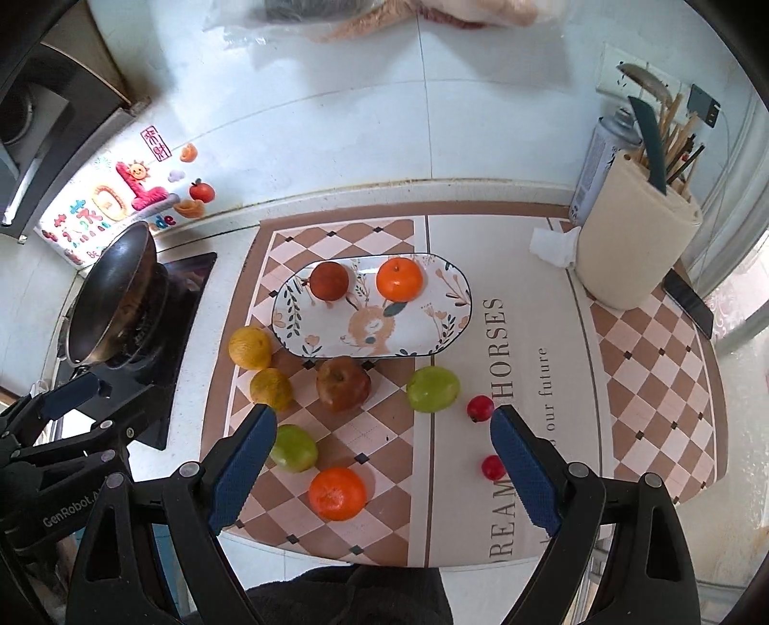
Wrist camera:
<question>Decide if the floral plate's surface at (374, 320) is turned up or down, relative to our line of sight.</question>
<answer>Up</answer>
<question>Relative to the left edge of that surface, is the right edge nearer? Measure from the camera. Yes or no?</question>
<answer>Yes</answer>
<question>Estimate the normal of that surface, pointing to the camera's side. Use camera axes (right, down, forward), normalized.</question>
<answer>(-0.14, -0.50, -0.86)</answer>
